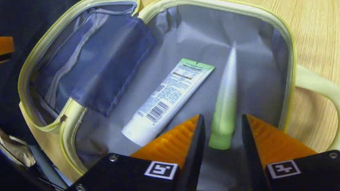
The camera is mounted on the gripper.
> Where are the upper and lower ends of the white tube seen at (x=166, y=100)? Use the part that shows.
(x=201, y=58) and (x=132, y=141)
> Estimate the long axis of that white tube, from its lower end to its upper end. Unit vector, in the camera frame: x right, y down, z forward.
(0.58, -0.79, 0.20)
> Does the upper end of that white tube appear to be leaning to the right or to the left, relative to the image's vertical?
Right
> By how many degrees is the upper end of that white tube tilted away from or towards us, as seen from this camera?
10° away
